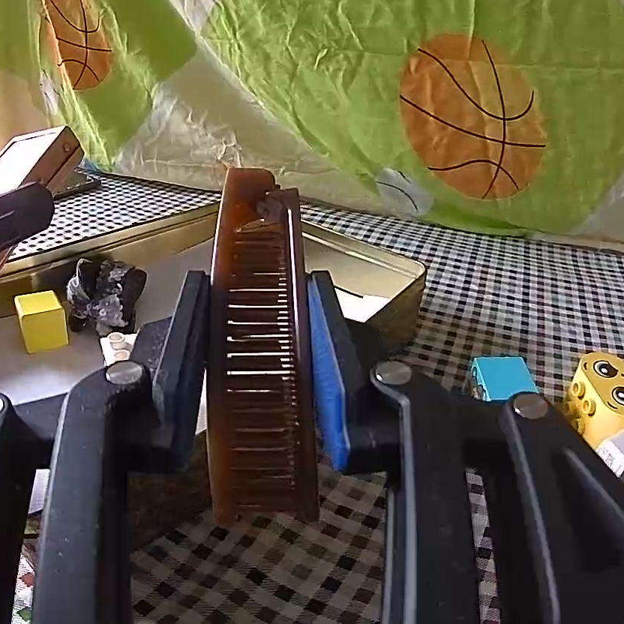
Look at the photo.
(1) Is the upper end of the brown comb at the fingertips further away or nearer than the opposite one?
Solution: Further away.
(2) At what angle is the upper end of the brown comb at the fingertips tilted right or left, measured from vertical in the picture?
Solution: 1 degree left.
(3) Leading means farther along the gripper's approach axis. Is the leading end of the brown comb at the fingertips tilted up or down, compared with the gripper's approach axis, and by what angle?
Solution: 36 degrees up.
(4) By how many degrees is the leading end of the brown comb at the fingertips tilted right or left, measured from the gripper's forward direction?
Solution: 1 degree left.
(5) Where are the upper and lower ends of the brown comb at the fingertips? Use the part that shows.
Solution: (256, 168) and (261, 525)
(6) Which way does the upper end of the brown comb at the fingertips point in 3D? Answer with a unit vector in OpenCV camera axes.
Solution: [-0.07, -0.93, 0.35]
